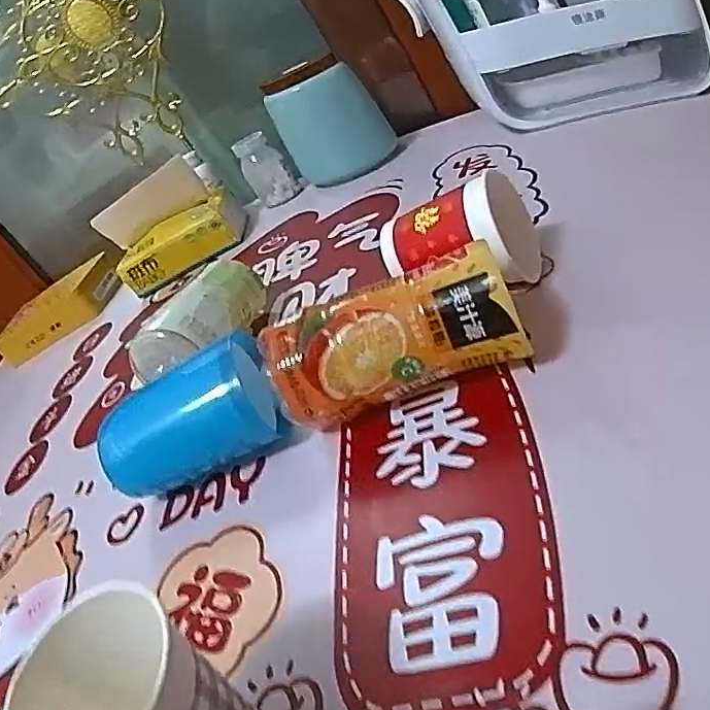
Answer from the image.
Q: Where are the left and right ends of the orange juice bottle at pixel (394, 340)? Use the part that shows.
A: (279, 392) and (510, 293)
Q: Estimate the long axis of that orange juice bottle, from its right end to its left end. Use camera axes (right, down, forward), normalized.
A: x=-0.89, y=0.41, z=0.20
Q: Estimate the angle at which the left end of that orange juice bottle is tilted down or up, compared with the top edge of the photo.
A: 23° down
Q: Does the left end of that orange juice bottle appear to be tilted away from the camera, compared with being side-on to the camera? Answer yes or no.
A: yes
